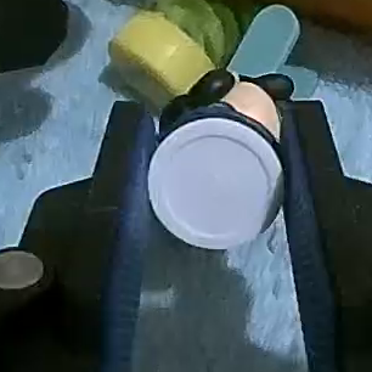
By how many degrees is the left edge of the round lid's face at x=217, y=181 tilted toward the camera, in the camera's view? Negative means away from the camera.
-4
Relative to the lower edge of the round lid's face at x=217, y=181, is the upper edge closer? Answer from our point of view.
Yep
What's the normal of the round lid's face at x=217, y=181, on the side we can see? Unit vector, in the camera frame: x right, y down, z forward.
x=-0.11, y=0.33, z=-0.94
